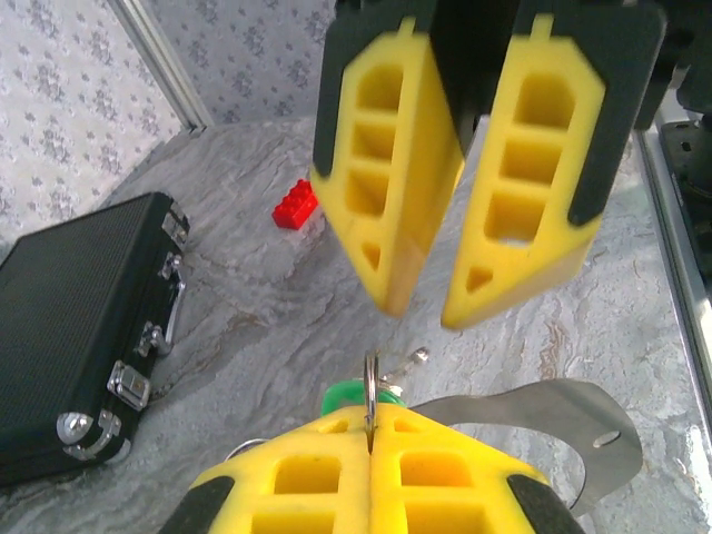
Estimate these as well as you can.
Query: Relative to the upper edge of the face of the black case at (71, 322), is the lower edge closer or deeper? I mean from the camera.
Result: Closer
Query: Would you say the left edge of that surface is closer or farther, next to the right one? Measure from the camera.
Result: Farther
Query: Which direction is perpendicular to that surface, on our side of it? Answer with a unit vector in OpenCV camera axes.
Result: (-0.29, -0.67, -0.68)
